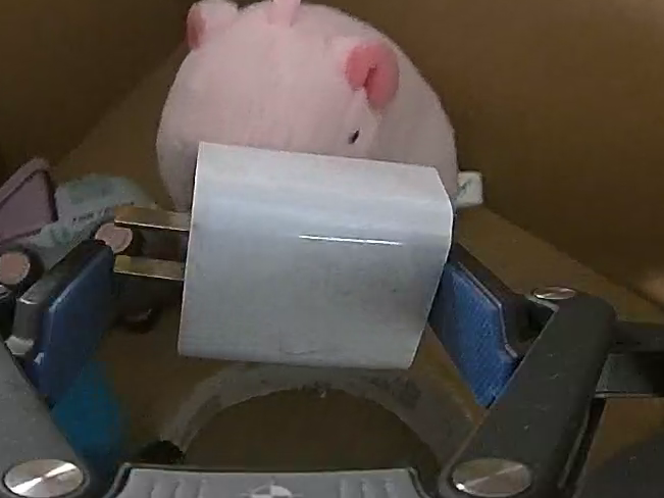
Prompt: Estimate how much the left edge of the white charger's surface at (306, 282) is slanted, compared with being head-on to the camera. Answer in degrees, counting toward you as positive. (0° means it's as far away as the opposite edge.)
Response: 0

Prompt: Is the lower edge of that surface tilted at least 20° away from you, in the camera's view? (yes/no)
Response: yes

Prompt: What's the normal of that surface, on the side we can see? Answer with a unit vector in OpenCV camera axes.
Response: x=0.03, y=0.44, z=-0.90

